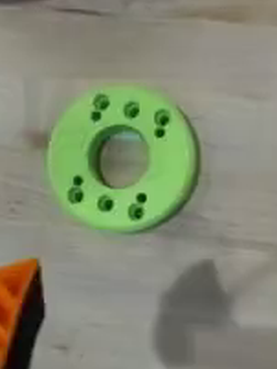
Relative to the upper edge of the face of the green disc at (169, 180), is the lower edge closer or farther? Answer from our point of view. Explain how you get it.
Normal (right, down, forward): (-0.20, -0.14, -0.97)
Result: Closer.
